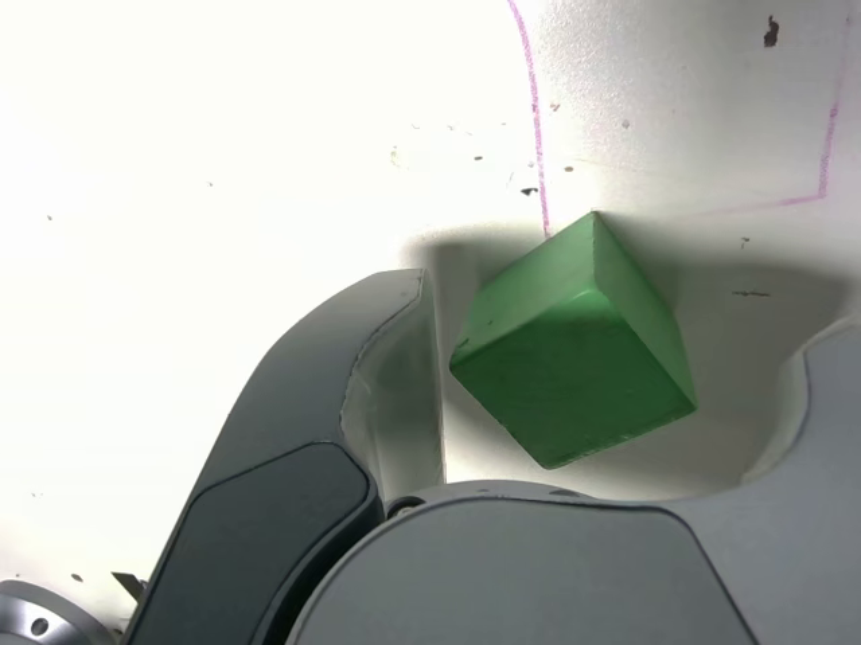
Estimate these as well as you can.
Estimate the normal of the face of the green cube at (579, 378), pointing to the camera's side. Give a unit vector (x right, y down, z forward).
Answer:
(-0.24, 0.51, -0.82)
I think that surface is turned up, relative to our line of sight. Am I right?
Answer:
no
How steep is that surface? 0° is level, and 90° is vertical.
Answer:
1°
